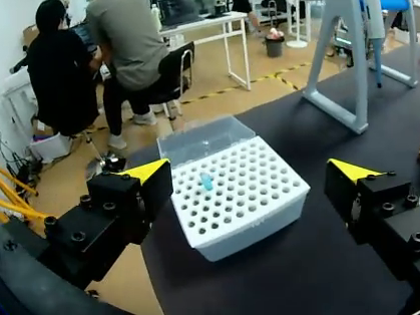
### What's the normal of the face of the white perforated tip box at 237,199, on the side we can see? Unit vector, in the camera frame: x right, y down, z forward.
[-0.17, -0.70, -0.70]

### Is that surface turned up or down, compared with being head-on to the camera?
up

